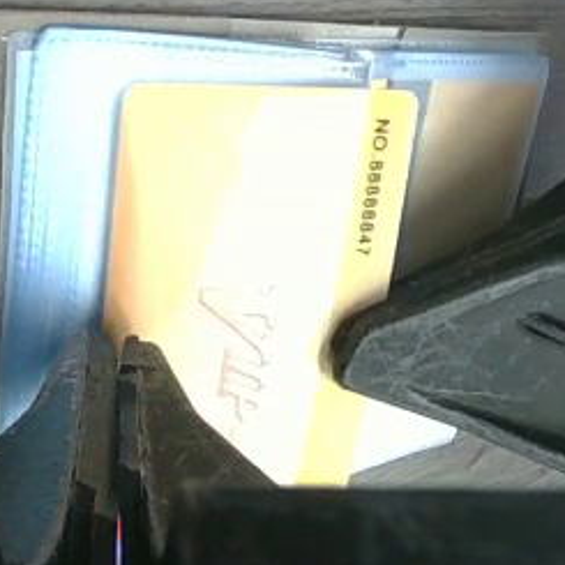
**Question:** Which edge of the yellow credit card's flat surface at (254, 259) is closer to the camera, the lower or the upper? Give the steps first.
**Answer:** Normal (right, down, forward): x=0.60, y=0.35, z=-0.72
Result: the upper edge

